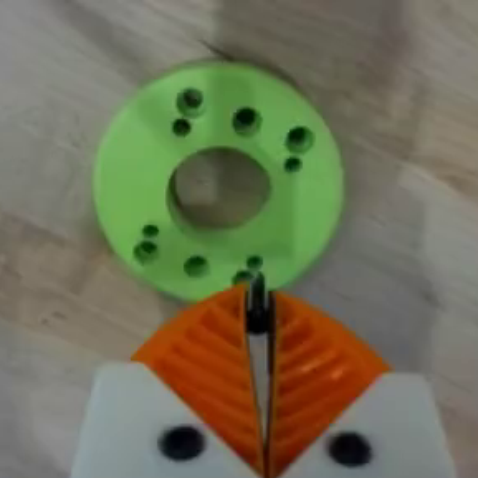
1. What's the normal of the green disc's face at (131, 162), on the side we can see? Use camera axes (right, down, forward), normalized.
x=0.04, y=0.42, z=-0.91
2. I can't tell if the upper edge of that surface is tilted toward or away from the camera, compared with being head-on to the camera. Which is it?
toward
